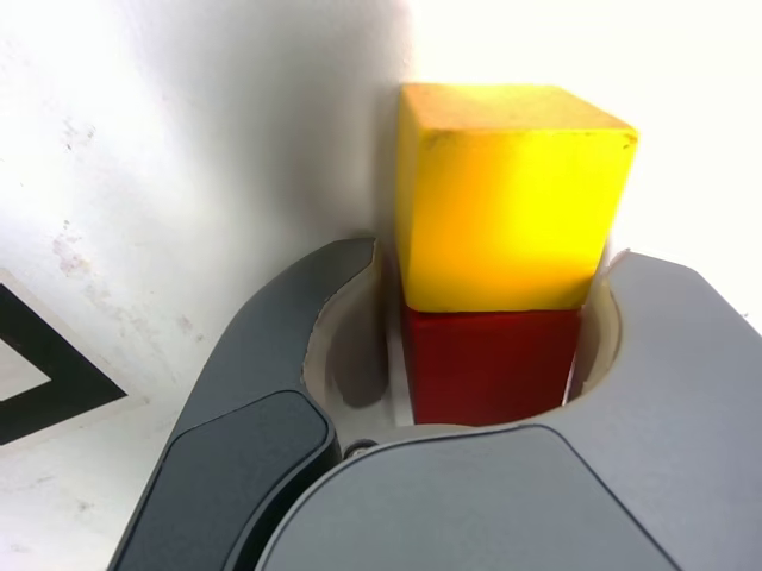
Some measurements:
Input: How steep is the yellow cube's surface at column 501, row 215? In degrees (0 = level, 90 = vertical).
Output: 5 degrees.
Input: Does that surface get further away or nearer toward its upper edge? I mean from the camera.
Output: Nearer.
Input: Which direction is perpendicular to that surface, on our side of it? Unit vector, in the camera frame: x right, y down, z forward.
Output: [-0.03, 0.54, -0.84]
